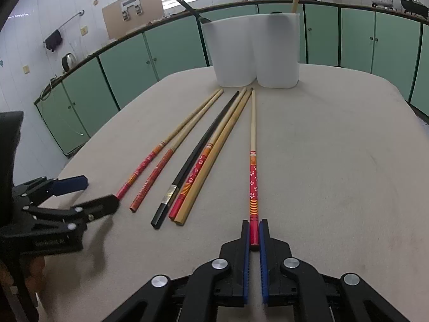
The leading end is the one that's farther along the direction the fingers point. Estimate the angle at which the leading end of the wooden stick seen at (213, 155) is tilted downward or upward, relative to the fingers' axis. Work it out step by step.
Ends: upper (252, 88); lower (178, 224)
Axis, lower to upper (right, down, forward): [0.35, -0.68, 0.64]
Fingers: [0.19, -0.18, 0.96]
Result: up by 34°
